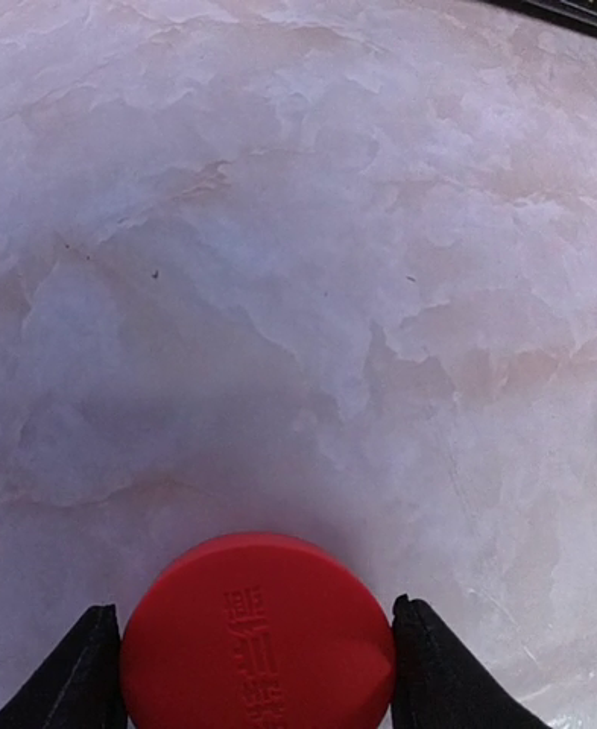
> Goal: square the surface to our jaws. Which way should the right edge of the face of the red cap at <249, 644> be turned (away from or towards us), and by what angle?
Turn it 2° towards us
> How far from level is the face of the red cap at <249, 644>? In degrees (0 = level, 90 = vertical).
7°
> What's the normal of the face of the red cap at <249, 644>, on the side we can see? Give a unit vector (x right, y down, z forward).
x=0.11, y=-0.32, z=-0.94
